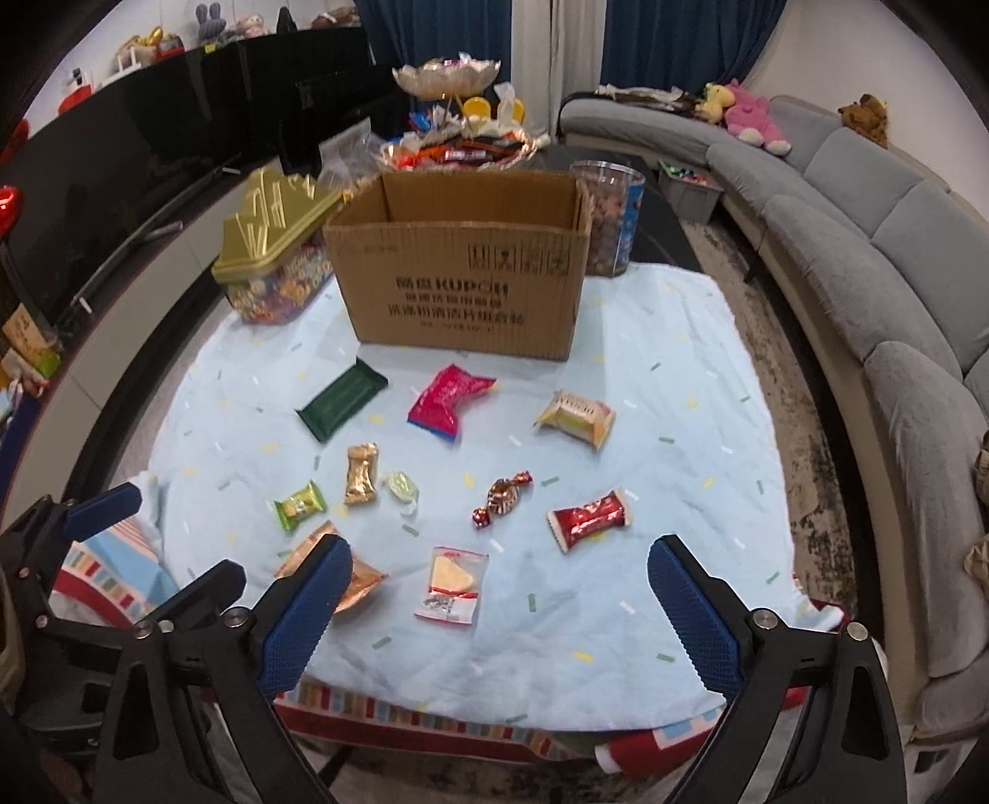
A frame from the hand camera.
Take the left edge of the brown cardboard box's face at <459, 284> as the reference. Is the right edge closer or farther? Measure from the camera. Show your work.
Normal (right, down, forward): (-0.17, 0.80, -0.57)
Result: closer
